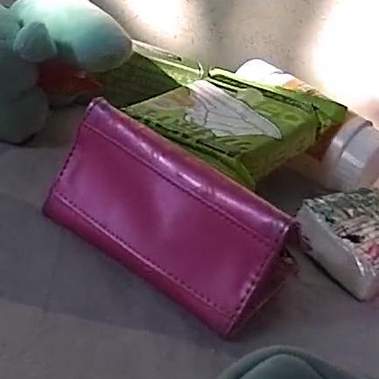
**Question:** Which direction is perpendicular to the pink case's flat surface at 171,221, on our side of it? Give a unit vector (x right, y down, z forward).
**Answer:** [-0.40, -0.04, -0.92]

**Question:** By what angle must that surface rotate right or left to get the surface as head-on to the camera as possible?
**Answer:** turn it 25 degrees right

